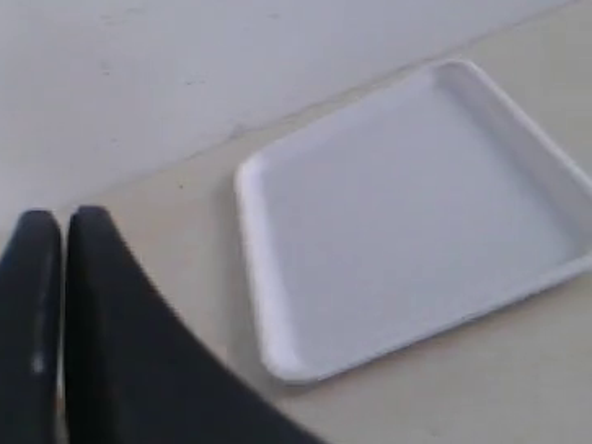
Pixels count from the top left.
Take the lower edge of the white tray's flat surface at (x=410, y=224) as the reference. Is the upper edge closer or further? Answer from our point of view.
Further
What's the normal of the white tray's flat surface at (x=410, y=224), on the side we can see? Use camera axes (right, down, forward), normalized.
x=-0.44, y=-0.74, z=-0.51
